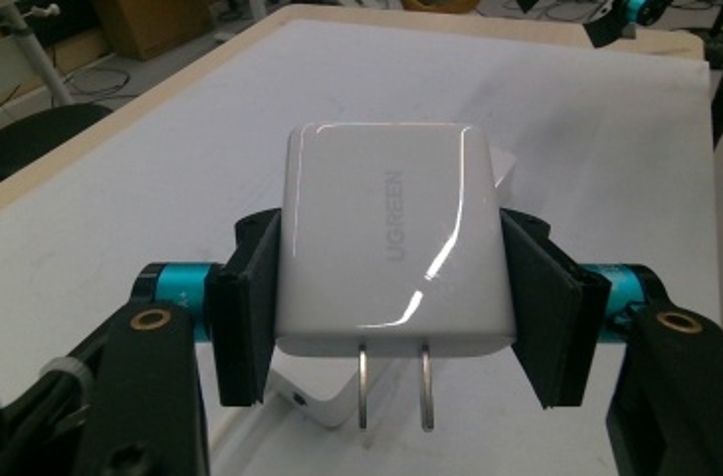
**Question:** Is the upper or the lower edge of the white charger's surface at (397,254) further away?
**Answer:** upper

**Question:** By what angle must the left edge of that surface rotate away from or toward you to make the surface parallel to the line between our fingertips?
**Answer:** turn it toward me by 1°

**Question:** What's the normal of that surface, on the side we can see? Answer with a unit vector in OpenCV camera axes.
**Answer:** (0.01, -0.41, -0.91)

